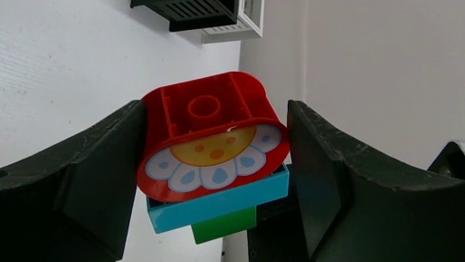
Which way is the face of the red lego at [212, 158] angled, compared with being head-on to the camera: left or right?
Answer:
right
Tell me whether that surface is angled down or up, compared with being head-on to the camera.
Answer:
down
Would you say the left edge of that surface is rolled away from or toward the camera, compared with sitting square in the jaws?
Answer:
toward the camera
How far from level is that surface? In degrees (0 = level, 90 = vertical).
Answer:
54 degrees
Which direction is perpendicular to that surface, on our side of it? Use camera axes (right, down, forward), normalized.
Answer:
(0.28, 0.66, -0.70)
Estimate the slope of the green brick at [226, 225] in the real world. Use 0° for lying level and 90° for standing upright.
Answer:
51 degrees
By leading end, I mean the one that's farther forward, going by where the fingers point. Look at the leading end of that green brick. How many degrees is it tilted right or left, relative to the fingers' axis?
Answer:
74 degrees right
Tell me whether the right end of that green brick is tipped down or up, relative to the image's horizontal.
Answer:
up
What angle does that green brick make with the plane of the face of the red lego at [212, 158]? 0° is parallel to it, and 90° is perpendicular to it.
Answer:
0 degrees
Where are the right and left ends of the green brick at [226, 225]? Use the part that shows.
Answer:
[257, 216] and [193, 235]
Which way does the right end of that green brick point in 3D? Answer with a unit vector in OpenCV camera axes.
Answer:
(0.96, -0.24, 0.15)
